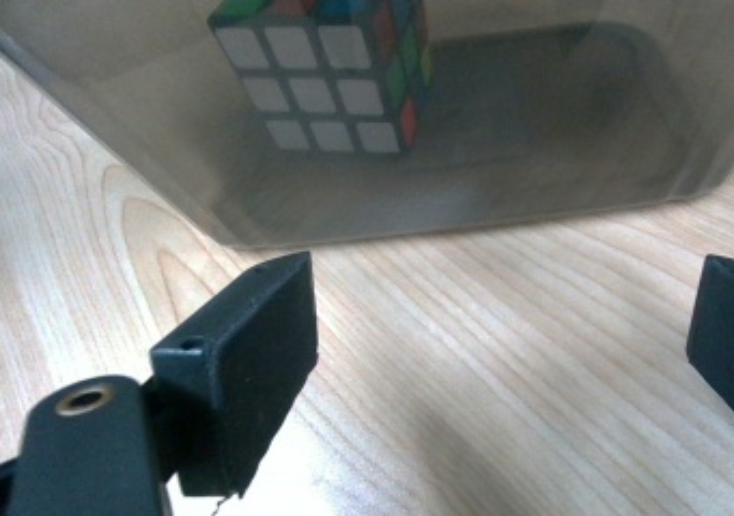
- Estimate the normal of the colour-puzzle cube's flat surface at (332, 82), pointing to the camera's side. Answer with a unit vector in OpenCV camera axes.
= (-0.04, 0.84, -0.54)
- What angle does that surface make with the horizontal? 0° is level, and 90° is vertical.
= 87°.
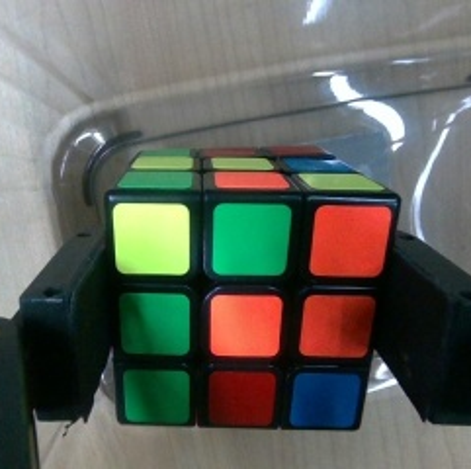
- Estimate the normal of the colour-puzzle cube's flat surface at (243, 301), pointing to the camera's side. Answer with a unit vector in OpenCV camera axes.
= (0.08, 0.24, -0.97)
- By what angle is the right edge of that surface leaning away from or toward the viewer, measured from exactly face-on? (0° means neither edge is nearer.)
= 6° away.
